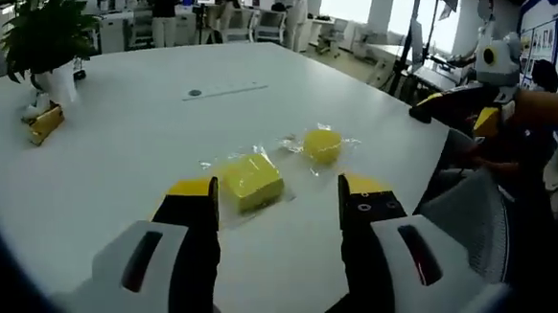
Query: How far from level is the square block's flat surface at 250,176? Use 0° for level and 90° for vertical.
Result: 1°.
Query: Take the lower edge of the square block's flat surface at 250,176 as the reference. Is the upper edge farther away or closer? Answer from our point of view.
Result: Farther away.
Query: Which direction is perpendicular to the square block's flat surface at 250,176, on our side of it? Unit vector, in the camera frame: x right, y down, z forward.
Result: (0.12, -0.72, -0.68)
